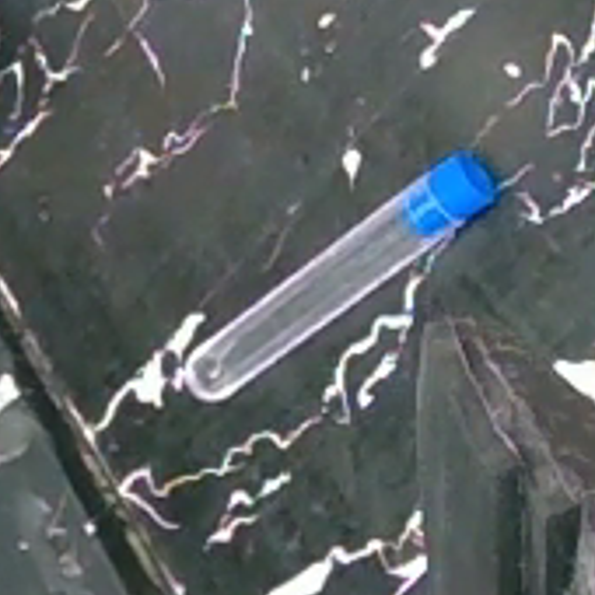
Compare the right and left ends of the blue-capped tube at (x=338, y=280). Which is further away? Left
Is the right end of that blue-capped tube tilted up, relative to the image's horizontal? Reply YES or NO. YES
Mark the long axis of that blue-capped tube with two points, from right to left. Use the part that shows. (x=489, y=166) and (x=186, y=394)
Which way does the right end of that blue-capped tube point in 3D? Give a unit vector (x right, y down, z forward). (0.68, -0.52, -0.52)
